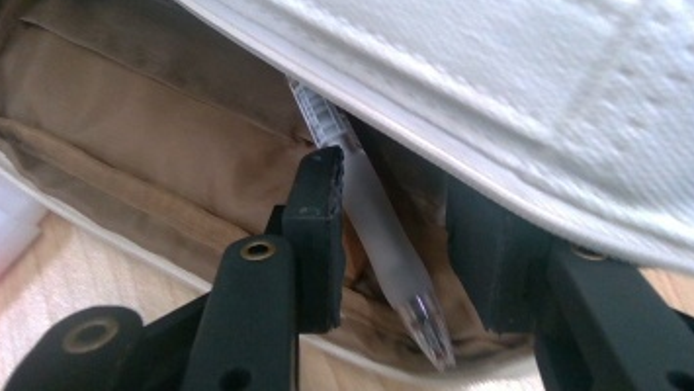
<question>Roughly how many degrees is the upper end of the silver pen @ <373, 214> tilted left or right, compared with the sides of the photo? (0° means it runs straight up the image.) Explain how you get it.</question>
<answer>Ends: upper <306, 73>; lower <447, 369>
Result: left by 25 degrees</answer>
